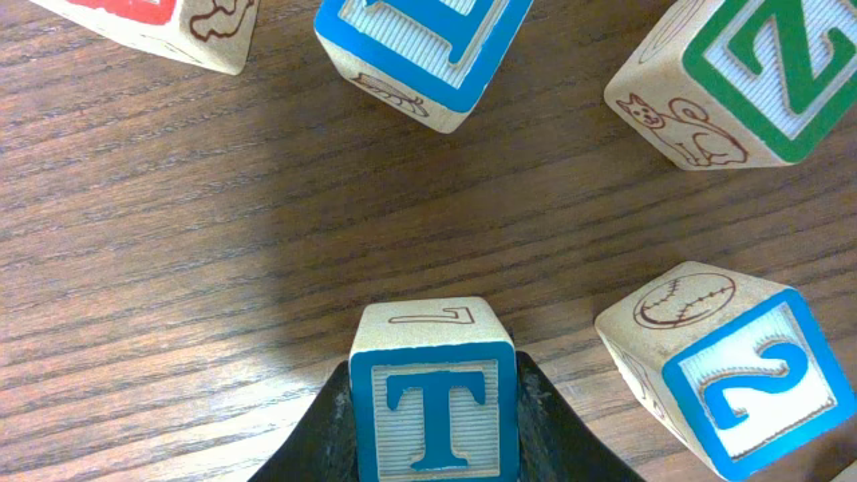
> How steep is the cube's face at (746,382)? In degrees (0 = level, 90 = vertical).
1°
